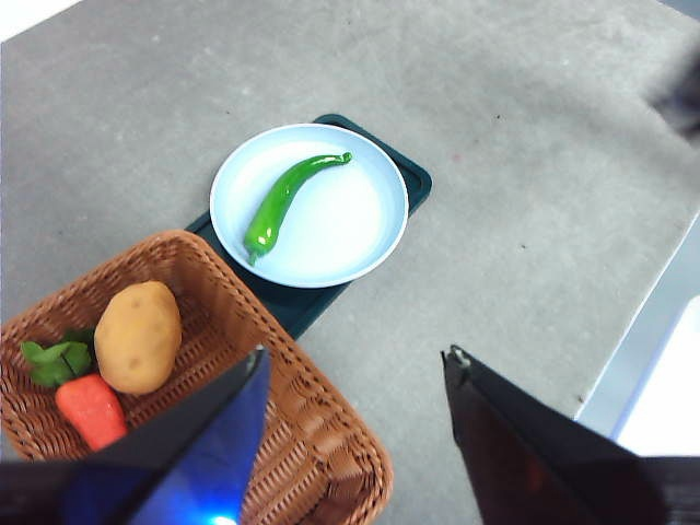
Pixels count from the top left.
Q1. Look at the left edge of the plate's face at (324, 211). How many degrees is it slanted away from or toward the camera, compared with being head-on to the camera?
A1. 1 degree toward the camera

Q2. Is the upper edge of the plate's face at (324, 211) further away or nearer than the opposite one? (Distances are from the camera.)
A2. Further away

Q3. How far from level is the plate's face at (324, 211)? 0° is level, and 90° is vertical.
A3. 1 degree

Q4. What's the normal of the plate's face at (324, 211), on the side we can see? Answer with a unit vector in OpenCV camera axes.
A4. x=0.06, y=-0.46, z=-0.89

